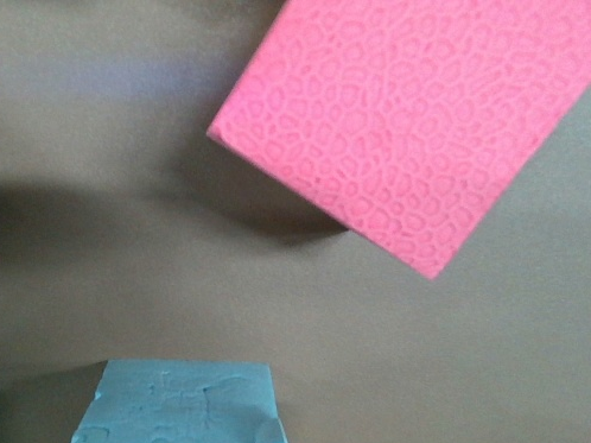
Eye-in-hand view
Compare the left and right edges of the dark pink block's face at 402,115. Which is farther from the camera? the right edge
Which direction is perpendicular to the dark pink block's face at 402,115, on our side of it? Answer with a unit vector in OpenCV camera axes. [0.19, 0.16, -0.97]
